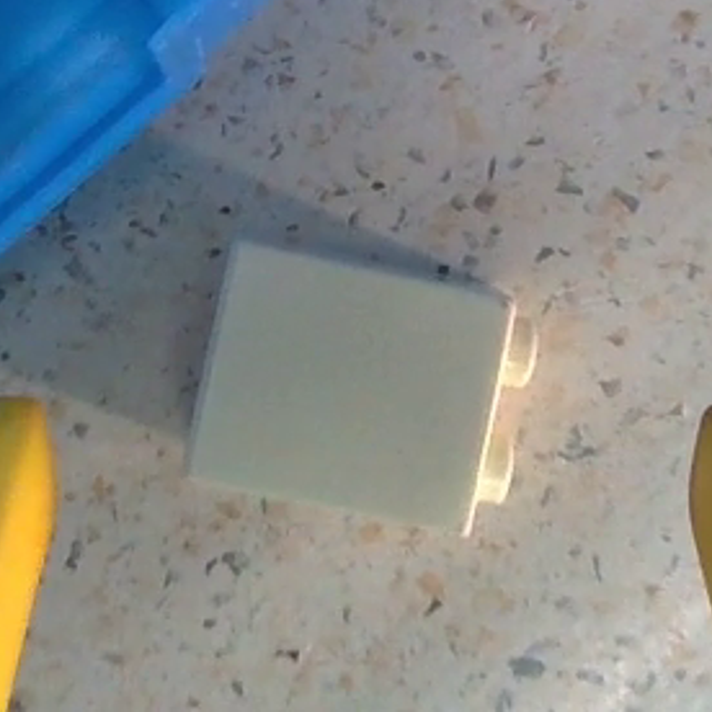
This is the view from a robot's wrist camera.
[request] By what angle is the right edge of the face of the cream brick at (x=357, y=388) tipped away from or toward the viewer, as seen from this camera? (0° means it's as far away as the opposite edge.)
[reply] away from the viewer by 2 deg
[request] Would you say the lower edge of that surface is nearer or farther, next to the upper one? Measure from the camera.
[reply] farther
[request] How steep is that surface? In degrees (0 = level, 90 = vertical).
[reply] 2 deg
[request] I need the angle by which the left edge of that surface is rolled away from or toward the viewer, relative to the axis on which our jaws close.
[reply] toward the viewer by 3 deg
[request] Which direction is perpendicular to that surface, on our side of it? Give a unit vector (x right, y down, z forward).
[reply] (0.04, 0.18, -0.98)
